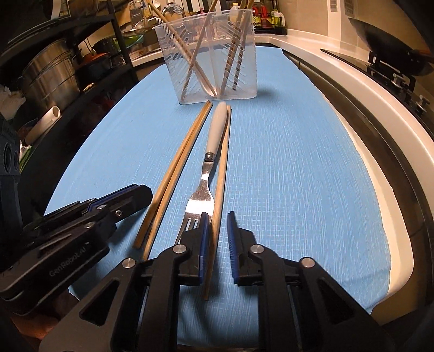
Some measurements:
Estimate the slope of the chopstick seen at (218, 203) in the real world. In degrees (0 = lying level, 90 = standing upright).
1°
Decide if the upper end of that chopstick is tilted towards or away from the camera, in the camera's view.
away from the camera
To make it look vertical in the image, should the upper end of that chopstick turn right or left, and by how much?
turn it left by 7°
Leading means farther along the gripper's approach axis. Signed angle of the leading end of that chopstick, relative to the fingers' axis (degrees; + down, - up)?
-39
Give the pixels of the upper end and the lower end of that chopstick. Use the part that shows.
(229, 105) and (205, 300)
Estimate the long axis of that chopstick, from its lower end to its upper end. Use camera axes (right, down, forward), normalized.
x=0.11, y=-0.80, z=0.59
